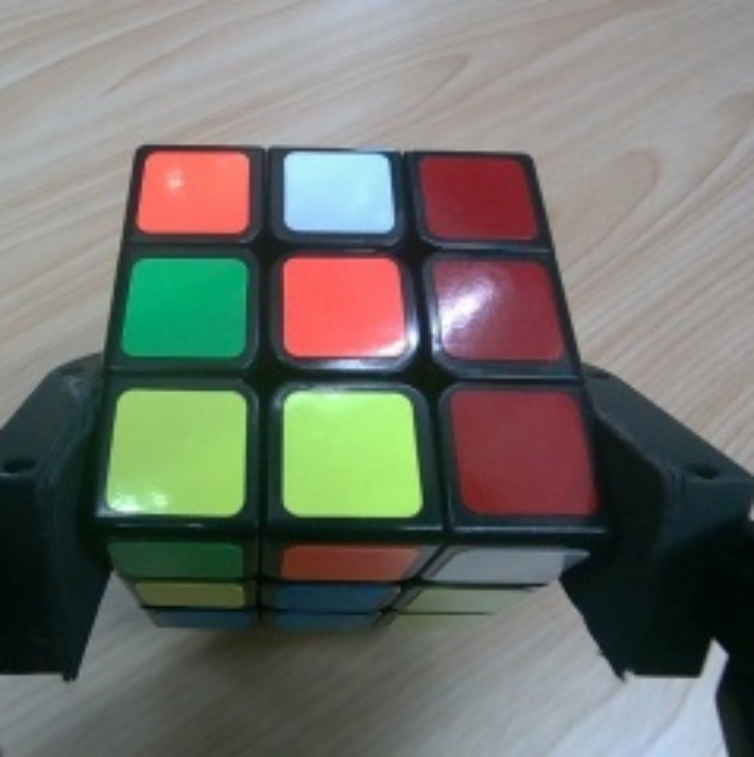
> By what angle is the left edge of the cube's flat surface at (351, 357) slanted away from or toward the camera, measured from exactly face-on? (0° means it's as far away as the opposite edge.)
Toward by 9°.
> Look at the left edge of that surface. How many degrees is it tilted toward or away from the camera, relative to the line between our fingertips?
Toward by 1°.
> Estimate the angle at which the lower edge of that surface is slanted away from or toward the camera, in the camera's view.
Toward by 28°.
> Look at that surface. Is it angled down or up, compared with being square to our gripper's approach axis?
Up.
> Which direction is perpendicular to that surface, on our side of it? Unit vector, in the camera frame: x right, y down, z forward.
(0.17, -0.44, -0.88)
